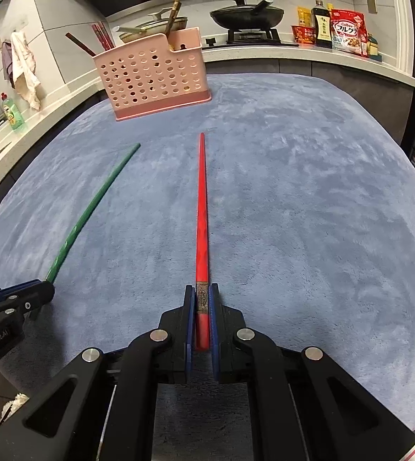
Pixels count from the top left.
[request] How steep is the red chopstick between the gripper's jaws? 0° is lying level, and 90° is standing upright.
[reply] 4 degrees.
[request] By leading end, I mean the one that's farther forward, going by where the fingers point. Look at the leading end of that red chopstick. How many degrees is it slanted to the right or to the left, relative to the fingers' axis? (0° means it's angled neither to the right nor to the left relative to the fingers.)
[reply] 0 degrees.
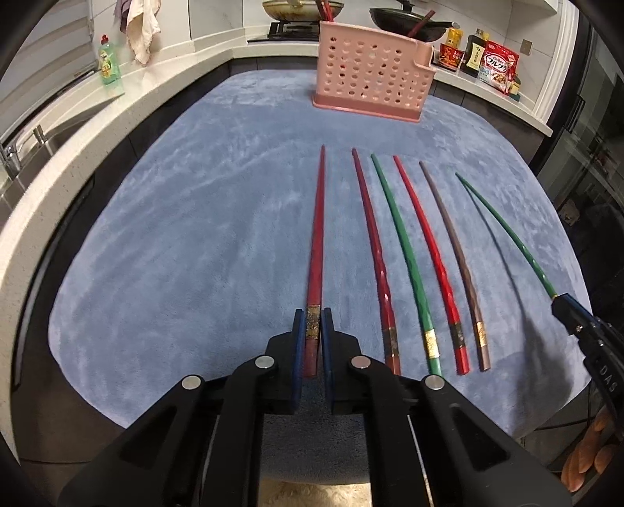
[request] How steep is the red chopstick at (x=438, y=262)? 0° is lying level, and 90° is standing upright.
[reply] 1 degree.
